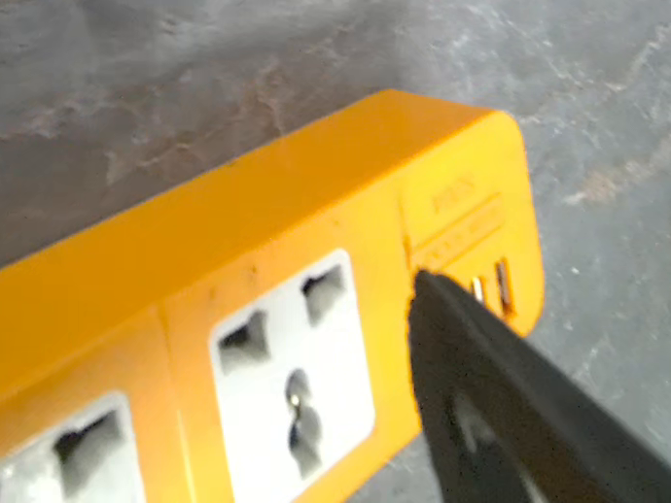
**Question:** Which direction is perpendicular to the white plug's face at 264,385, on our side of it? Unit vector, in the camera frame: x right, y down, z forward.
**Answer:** [0.74, 0.24, -0.63]

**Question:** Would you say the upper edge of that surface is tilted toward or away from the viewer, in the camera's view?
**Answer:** toward the viewer

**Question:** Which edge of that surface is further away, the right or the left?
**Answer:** the right edge

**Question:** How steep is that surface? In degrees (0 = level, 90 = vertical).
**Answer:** 1 degree

